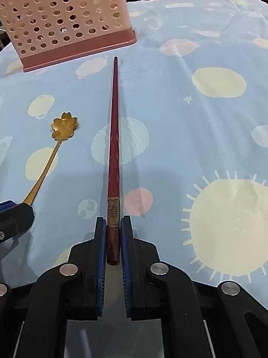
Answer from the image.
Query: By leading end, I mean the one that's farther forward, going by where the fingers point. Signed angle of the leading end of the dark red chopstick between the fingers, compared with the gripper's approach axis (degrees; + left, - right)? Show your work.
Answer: Ends: upper x=115, y=56; lower x=112, y=265
Axis, lower to upper (right, down, forward): x=-0.04, y=-0.80, z=0.60
Fingers: x=-0.08, y=-0.30, z=0.95
Result: -1
